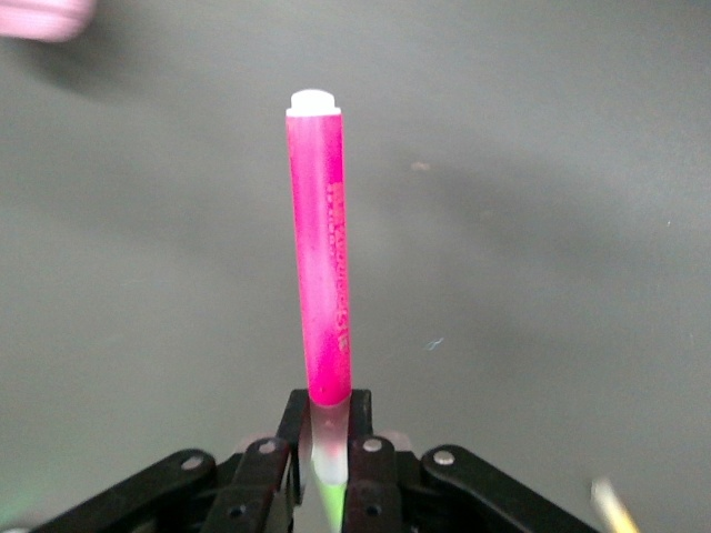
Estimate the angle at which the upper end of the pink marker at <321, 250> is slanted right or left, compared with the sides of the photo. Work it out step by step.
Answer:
Ends: upper <314, 90>; lower <328, 405>
Result: left by 2 degrees
